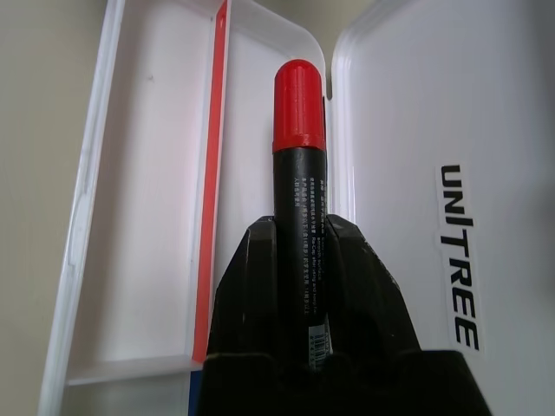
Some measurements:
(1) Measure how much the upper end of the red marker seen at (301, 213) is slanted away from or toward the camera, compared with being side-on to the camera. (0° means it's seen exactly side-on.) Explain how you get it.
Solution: Ends: upper (297, 60); lower (304, 368)
Axis, lower to upper (right, down, forward): (-0.02, -1.00, 0.09)
Result: Away by 5°.
